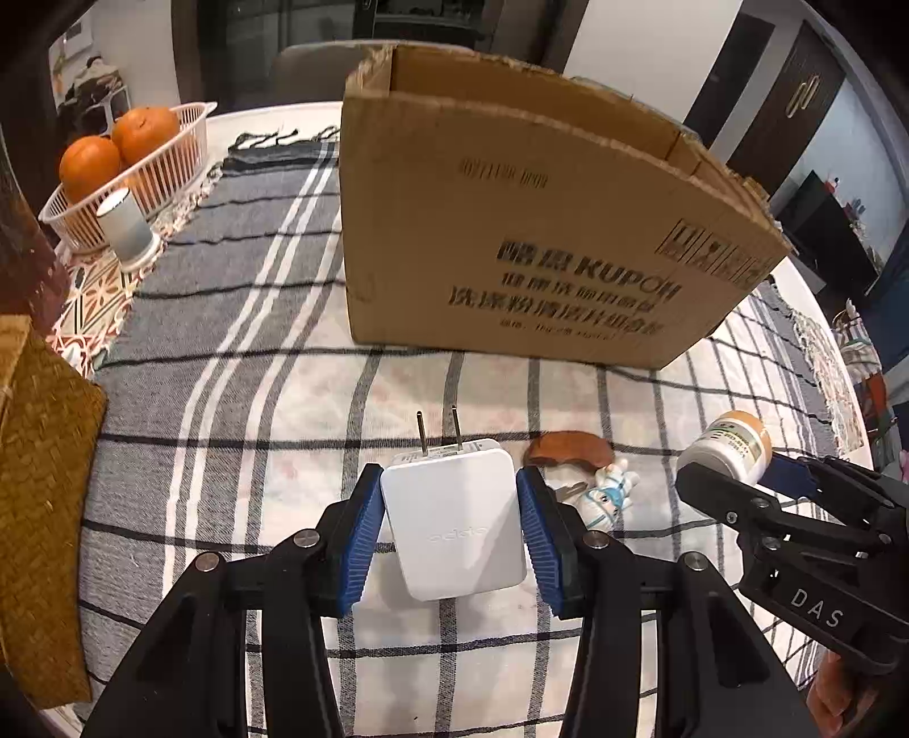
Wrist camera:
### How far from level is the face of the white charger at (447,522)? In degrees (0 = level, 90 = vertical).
27 degrees

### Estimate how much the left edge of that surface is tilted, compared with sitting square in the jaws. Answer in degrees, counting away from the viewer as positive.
1

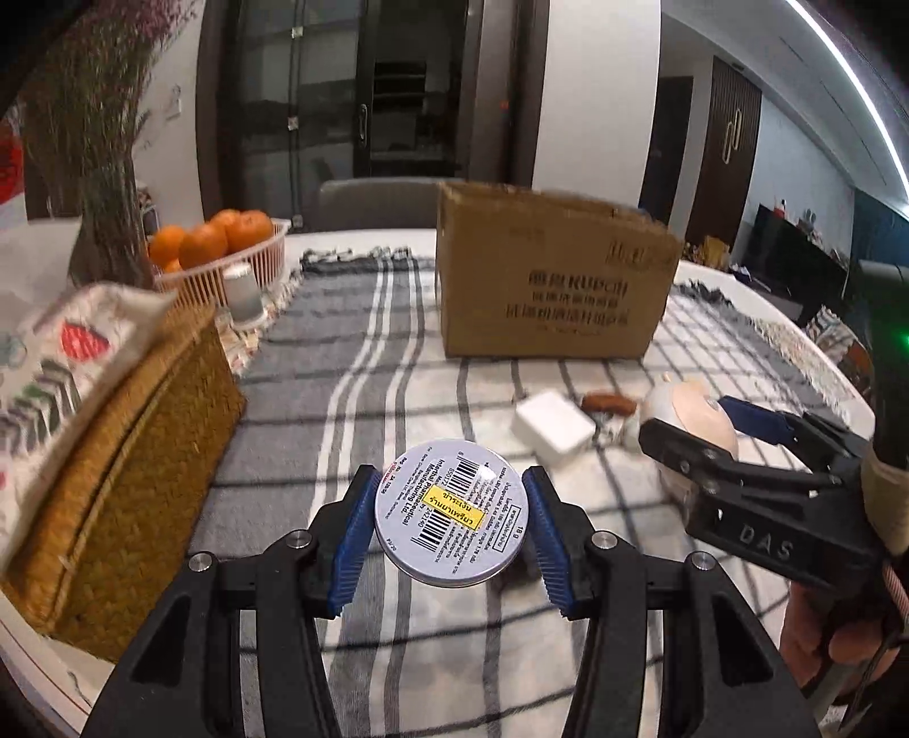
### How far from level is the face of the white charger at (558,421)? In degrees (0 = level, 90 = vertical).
1 degree

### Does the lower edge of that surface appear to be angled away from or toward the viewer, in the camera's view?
toward

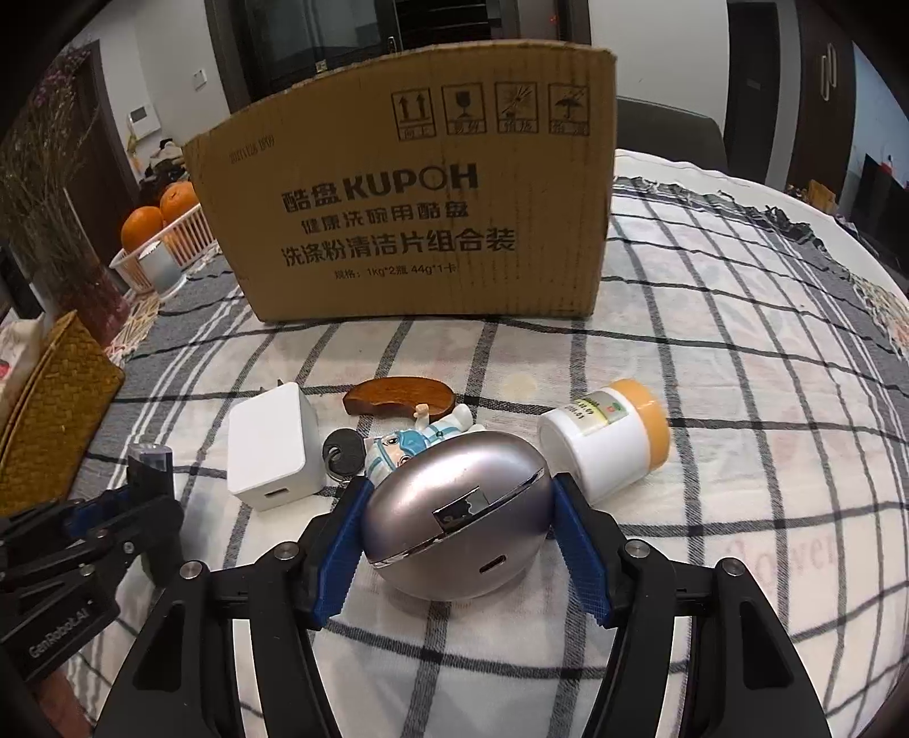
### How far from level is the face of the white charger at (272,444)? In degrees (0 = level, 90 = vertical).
0 degrees

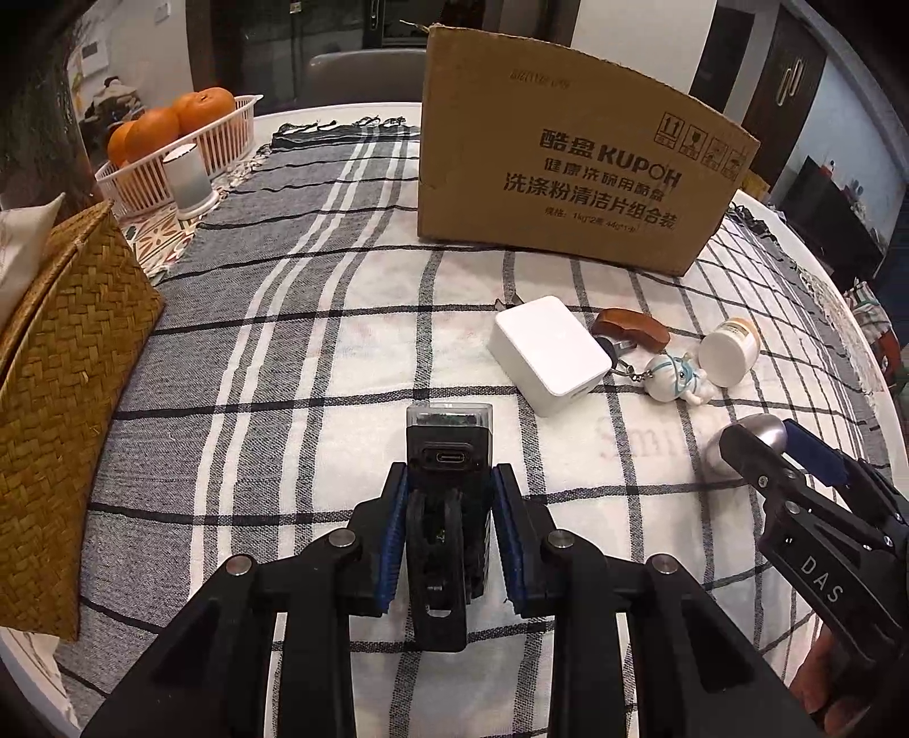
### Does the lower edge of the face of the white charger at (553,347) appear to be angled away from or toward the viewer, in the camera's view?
toward

